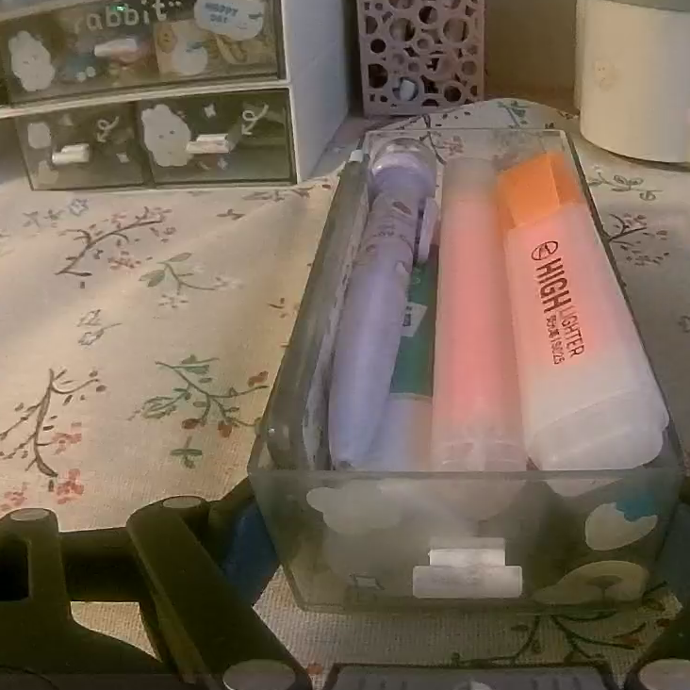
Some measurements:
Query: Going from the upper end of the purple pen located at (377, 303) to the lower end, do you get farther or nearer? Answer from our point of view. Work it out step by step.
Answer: Ends: lower (344, 468); upper (413, 139)
Axis, upper to lower (right, down, forward): (-0.16, 0.63, -0.76)
Result: nearer
